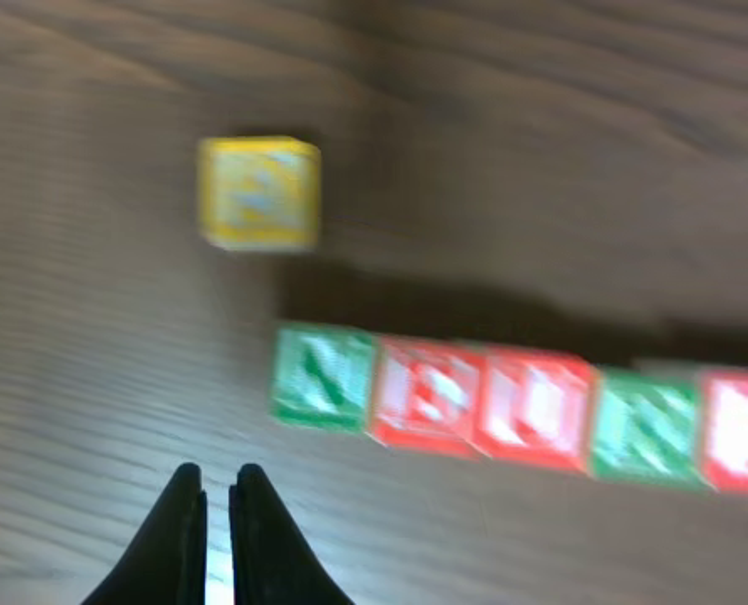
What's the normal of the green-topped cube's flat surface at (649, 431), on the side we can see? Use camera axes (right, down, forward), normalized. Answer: [0.18, -0.01, -0.98]
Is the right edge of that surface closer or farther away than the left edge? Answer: Farther away
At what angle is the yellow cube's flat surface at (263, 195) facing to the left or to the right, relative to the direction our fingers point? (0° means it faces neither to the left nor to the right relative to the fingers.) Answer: Left by 5 deg
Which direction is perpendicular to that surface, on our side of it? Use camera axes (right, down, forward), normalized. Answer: [0.21, 0.00, -0.98]
